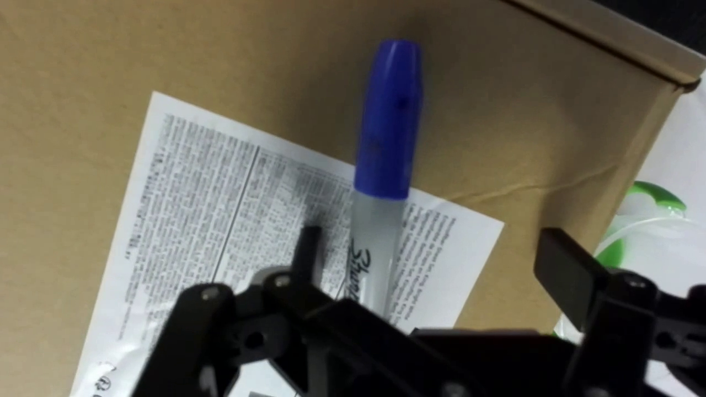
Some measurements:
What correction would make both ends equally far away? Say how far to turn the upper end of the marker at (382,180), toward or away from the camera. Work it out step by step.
Ends: upper (401,40); lower (364,315)
Axis, lower to upper (right, down, forward): [0.11, -0.96, -0.24]
Result: Turn it away from the camera by 12 degrees

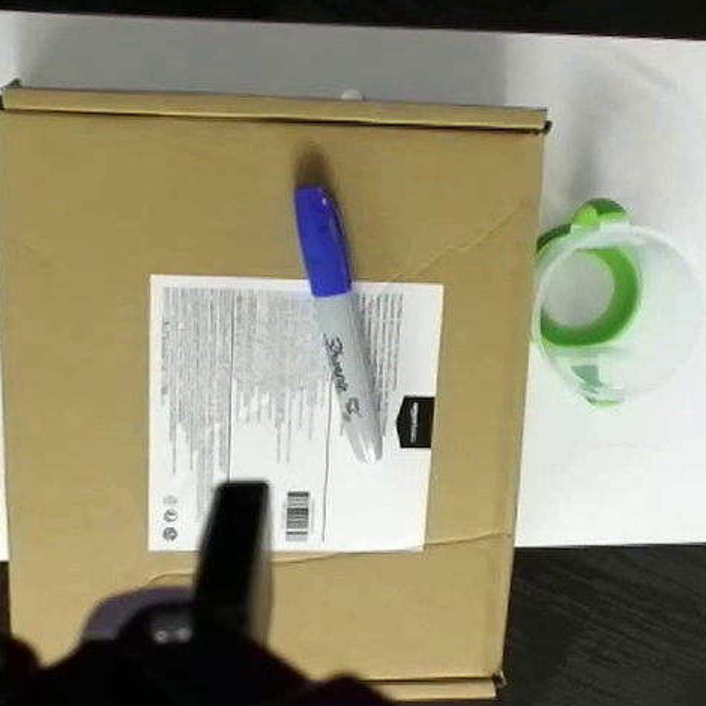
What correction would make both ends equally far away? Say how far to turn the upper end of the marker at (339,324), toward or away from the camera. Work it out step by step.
Ends: upper (309,184); lower (369,462)
Axis, lower to upper (right, down, forward): [-0.20, -0.92, -0.33]
Result: Turn it away from the camera by 18 degrees

